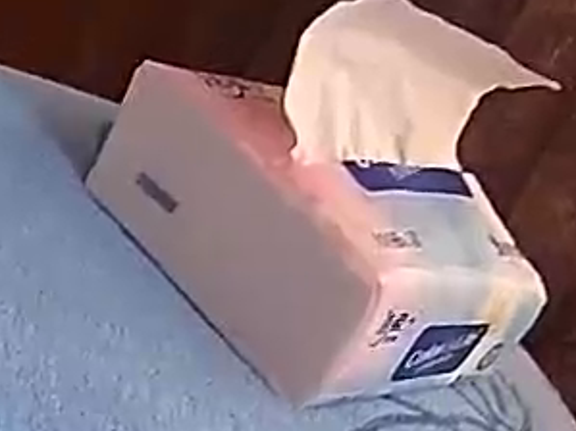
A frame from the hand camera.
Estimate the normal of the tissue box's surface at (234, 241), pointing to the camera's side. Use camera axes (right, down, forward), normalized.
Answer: (-0.50, -0.04, -0.86)
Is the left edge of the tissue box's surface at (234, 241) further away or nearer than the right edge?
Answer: Further away
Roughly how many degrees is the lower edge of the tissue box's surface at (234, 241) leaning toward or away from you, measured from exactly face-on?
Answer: Toward by 1°
